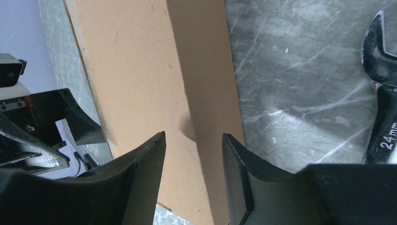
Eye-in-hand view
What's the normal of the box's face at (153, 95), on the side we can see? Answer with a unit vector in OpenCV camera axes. x=-0.67, y=0.30, z=-0.68
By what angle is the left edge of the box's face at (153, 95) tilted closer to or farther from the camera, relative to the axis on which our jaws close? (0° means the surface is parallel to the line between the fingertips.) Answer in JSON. {"direction": "farther", "degrees": 41}
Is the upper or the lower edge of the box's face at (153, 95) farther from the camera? the lower edge
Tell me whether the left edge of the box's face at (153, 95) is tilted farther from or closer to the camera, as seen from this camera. farther
